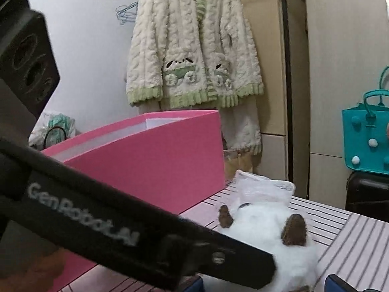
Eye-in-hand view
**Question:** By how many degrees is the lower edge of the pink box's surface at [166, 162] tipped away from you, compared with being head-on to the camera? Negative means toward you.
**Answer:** 9

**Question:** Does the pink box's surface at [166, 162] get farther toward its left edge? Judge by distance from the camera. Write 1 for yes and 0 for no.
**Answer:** 0

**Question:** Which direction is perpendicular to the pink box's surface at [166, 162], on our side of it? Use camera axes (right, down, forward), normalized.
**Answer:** (0.64, 0.10, -0.76)

